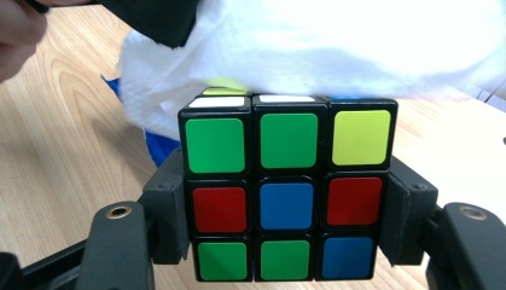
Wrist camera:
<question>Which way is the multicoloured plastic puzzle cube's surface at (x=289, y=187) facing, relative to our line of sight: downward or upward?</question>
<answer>down</answer>
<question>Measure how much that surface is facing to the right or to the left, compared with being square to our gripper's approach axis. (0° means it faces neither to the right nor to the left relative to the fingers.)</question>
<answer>1° right</answer>
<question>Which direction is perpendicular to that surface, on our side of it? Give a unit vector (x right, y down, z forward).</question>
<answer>x=0.02, y=0.26, z=-0.97</answer>
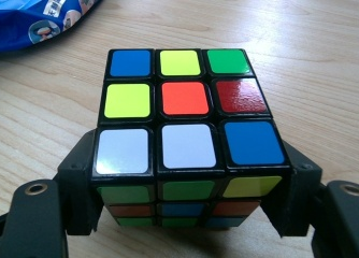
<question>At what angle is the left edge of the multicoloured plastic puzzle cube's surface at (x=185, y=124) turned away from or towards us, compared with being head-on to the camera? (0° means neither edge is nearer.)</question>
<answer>5° towards</answer>
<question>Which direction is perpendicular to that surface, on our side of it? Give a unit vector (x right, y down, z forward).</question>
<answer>x=0.06, y=-0.55, z=-0.83</answer>
